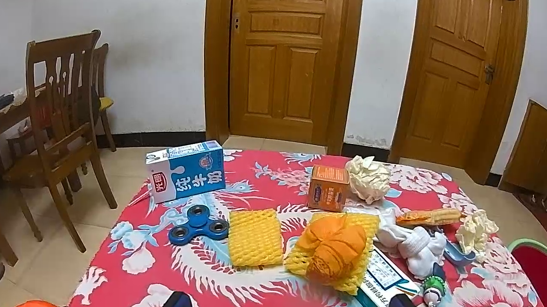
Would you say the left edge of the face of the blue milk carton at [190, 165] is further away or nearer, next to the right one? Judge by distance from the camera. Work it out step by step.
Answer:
Normal (right, down, forward): [0.42, 0.37, -0.83]
Result: nearer
